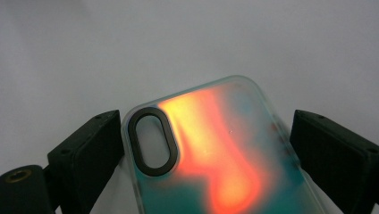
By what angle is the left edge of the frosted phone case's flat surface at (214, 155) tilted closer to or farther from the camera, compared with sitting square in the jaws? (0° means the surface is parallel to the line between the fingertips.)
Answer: 2° farther
